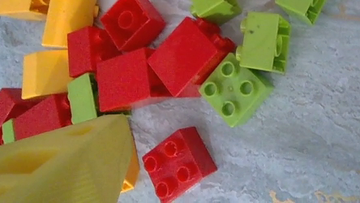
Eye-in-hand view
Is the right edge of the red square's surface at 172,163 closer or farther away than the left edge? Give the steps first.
Normal (right, down, forward): (-0.47, -0.02, -0.88)
Result: closer
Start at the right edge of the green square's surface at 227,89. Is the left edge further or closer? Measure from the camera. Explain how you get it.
Normal (right, down, forward): (-0.49, 0.05, -0.87)
Result: further
